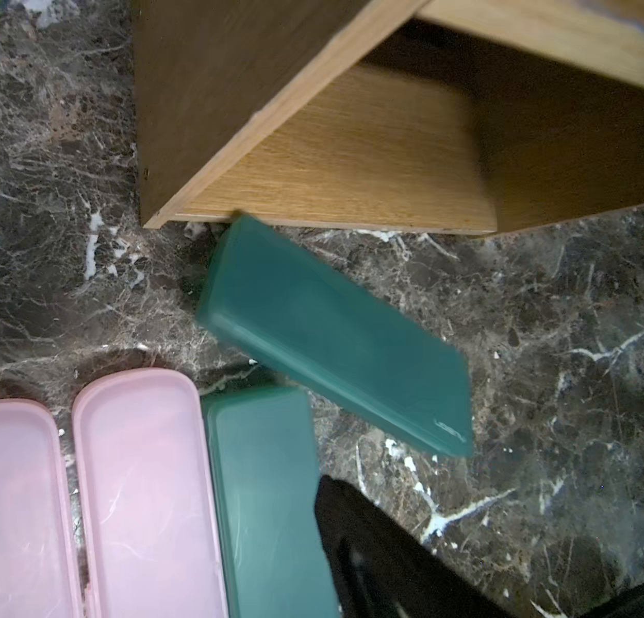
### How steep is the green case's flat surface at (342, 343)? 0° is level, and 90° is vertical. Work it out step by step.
Normal (right, down, forward): (0.72, -0.23, -0.66)
Up: (0.69, -0.08, -0.72)
Result: 9 degrees

